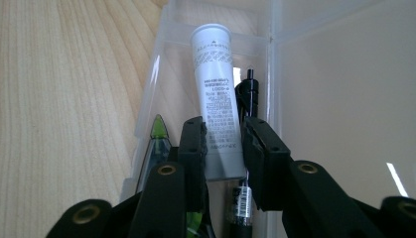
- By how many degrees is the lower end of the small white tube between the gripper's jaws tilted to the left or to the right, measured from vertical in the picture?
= Right by 8°.
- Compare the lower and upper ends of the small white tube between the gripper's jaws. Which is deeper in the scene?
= Upper.
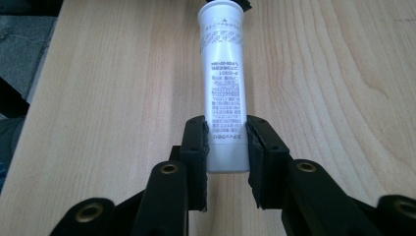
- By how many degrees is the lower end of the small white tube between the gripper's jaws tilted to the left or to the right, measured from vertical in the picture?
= Right by 3°.
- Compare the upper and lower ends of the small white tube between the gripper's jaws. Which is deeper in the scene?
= Upper.
